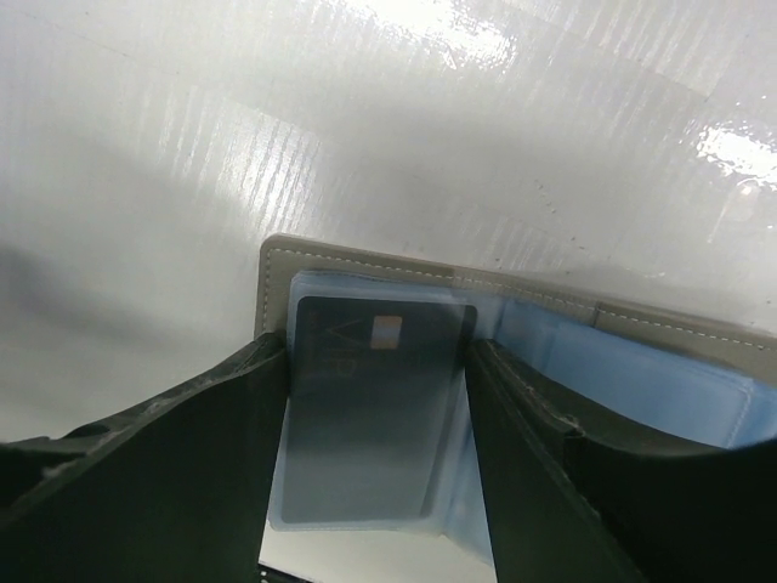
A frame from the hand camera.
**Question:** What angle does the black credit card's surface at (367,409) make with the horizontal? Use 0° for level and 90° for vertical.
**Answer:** 8°

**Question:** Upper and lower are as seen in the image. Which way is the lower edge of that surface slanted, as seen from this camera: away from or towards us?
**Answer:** Away

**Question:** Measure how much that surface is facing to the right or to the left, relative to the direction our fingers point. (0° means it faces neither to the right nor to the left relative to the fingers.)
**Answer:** 4° right

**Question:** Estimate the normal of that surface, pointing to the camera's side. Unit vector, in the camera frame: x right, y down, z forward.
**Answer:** x=0.07, y=0.35, z=-0.93

